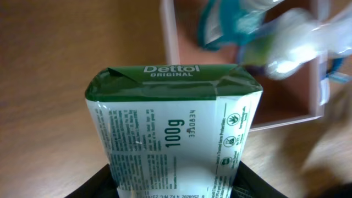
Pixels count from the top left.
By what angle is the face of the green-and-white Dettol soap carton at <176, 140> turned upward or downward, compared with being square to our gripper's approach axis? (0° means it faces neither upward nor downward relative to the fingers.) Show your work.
Normal (right, down, forward): (0.01, 0.51, -0.86)
Fingers: (0.01, -0.44, 0.90)
Result: 5 degrees downward
